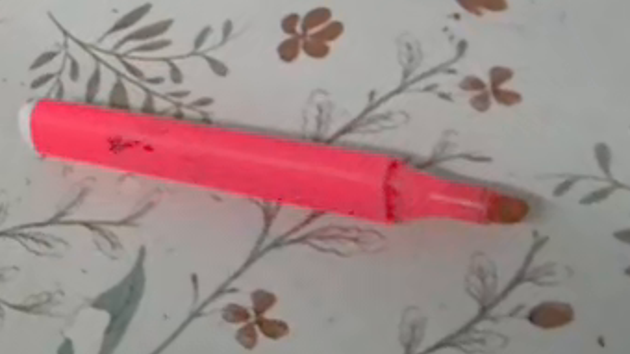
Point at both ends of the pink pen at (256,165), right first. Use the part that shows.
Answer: (526,216) and (28,122)
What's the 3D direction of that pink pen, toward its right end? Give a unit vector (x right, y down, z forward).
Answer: (0.93, 0.15, -0.35)
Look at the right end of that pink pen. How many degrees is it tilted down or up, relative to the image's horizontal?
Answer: Down by 11°.
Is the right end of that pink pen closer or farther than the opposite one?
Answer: Closer.
